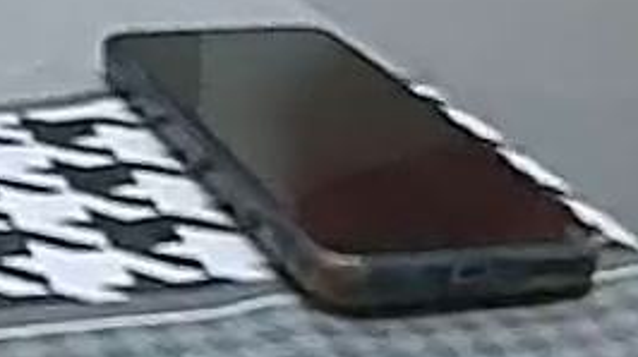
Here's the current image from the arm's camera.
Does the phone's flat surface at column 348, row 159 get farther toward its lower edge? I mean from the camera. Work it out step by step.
Normal (right, down, forward): [0.09, -0.92, -0.38]
Result: No

